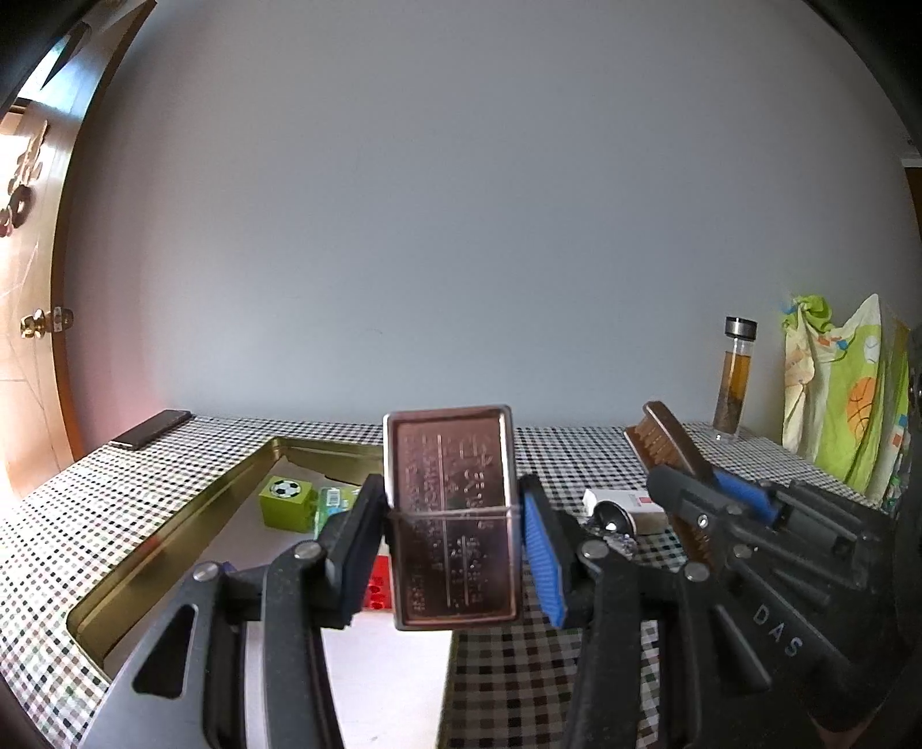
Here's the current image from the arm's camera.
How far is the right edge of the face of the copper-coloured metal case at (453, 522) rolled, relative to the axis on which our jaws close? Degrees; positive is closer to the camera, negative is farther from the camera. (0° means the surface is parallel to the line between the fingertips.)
2
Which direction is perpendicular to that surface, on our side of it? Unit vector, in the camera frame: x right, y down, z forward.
x=0.01, y=-0.34, z=-0.94
